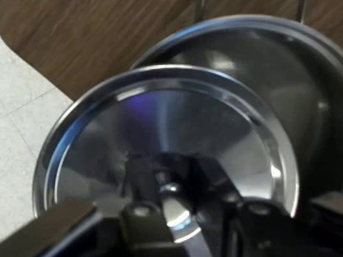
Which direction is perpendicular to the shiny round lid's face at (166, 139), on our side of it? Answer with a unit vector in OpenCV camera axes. x=0.07, y=0.23, z=-0.97
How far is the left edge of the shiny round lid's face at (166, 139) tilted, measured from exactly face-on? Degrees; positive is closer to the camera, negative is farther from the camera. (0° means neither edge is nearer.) 4
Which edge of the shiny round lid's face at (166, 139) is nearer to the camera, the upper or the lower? Upper
